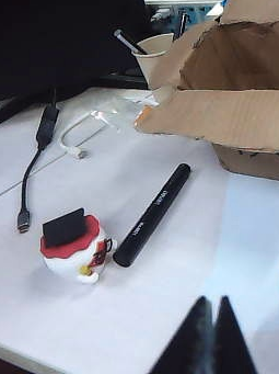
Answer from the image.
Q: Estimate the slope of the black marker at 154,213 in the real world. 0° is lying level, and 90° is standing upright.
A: 0°
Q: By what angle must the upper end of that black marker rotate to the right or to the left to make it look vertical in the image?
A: Turn it left by 35°
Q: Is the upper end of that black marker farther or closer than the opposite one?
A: Farther
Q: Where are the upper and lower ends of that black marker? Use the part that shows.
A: 187,165 and 119,264
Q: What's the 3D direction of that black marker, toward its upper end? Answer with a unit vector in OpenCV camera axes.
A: x=0.47, y=-0.62, z=0.63
